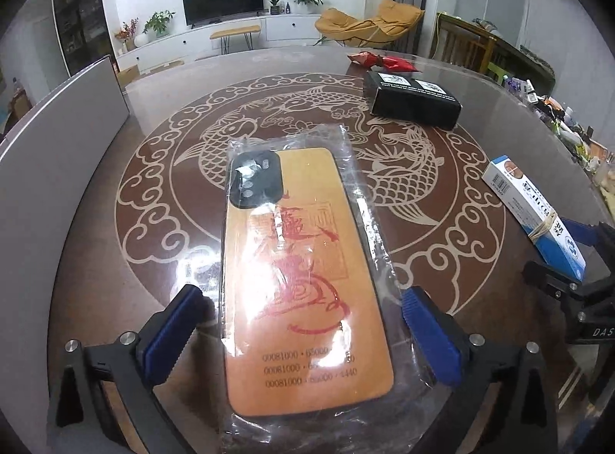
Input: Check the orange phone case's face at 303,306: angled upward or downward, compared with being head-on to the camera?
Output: Up
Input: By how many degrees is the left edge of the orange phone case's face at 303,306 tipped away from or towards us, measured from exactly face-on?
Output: 0°
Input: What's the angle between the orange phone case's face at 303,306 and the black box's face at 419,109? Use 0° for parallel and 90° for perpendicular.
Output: 84°
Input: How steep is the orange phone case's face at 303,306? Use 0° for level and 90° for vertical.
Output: 0°
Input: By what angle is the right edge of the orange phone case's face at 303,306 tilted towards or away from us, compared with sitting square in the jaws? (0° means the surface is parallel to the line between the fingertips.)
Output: Towards by 1°
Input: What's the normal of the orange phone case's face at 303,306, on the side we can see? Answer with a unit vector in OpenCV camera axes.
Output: [0.02, -0.56, -0.83]
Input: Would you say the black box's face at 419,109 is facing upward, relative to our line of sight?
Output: Nope
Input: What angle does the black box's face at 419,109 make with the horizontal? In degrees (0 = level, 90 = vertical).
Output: 84°
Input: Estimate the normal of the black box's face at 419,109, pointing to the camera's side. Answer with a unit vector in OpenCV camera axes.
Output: [-0.02, 0.77, -0.64]
